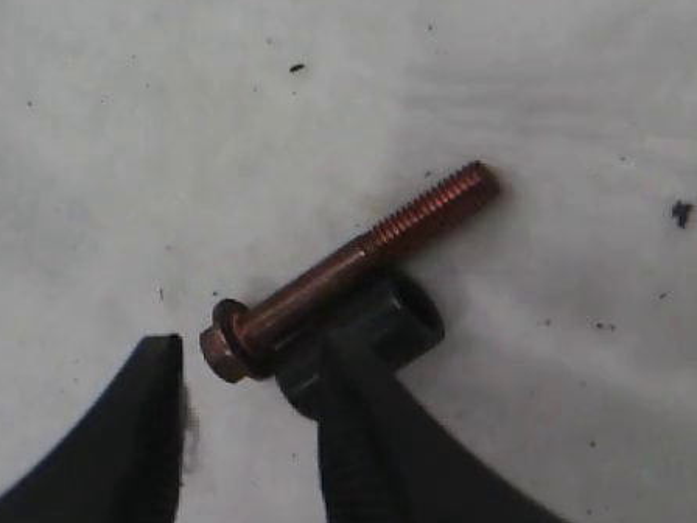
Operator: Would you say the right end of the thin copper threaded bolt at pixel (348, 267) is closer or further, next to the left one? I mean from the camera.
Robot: closer
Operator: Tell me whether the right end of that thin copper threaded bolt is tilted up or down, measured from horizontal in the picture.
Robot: up
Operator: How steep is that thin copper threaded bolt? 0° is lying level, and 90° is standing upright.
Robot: 4°
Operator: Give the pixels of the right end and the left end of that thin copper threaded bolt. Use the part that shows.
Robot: (492, 173) and (207, 360)
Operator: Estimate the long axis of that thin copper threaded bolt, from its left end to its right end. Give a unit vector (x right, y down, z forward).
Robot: (0.79, -0.53, -0.31)
